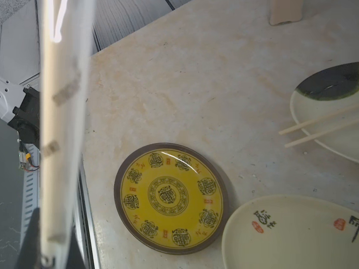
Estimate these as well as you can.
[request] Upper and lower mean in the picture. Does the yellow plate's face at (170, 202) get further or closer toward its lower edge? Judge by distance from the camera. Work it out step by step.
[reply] Normal (right, down, forward): [-0.13, -0.52, -0.85]
Result: closer
